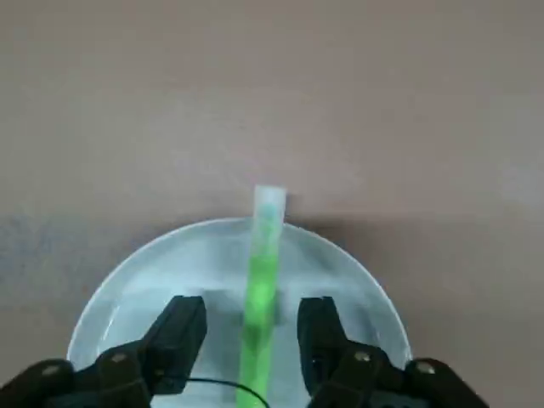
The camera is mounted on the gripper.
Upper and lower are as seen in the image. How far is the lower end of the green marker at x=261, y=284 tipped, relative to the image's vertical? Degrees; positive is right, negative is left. -5
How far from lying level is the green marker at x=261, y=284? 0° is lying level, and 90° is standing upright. 3°
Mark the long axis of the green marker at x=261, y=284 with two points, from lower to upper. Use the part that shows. x=251, y=396 and x=270, y=186
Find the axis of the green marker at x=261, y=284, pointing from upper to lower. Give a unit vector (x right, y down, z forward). [-0.09, 1.00, 0.04]
